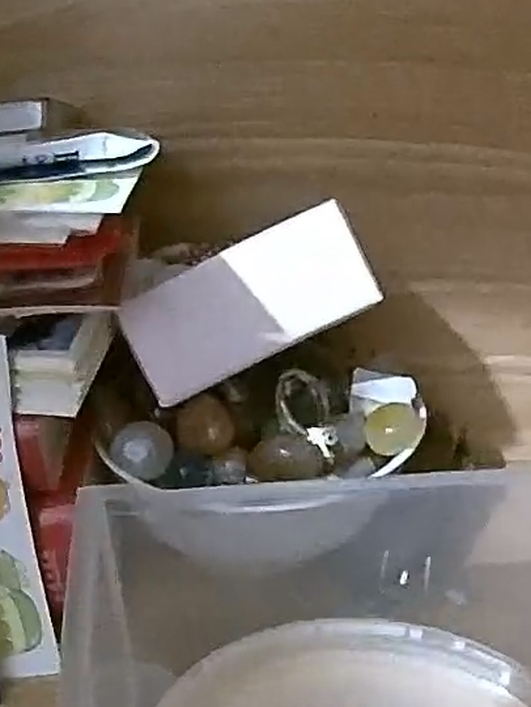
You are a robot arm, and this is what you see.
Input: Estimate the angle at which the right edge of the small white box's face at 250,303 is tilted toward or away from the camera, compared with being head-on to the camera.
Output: 3 degrees toward the camera
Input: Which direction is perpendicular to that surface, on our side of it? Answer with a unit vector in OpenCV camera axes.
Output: x=-0.03, y=0.17, z=-0.98
